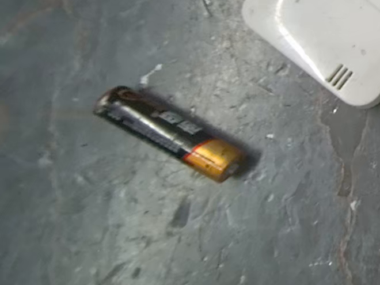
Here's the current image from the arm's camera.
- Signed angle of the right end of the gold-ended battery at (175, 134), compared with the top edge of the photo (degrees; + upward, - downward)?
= -31
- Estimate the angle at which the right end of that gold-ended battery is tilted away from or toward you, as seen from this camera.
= 23° toward
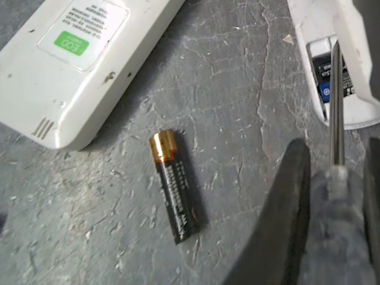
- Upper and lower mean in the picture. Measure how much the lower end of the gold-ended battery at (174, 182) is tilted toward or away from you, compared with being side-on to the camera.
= 7° toward
